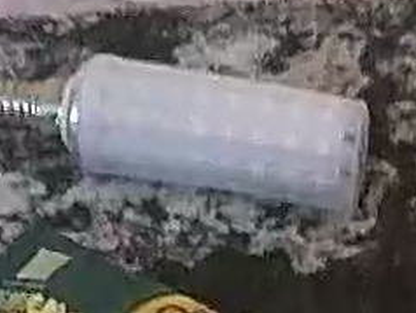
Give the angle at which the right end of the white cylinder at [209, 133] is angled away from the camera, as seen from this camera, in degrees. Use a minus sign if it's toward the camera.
-12
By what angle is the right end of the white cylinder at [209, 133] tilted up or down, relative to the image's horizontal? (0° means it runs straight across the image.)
11° down
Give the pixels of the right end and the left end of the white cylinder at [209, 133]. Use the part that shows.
[365, 166] and [52, 107]
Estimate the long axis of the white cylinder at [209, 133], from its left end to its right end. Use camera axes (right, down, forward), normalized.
(0.96, 0.17, -0.21)
